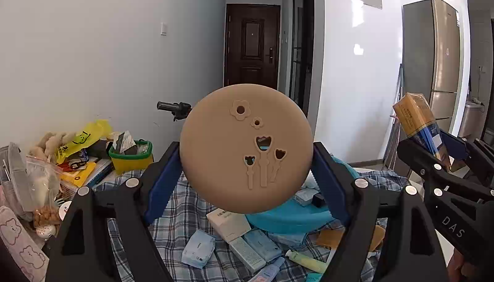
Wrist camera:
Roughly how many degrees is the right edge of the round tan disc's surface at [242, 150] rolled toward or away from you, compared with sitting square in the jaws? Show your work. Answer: Normal (right, down, forward): (0.01, -0.23, -0.97)
Line between the fingertips: (1.00, 0.00, 0.02)
Result: 0 deg
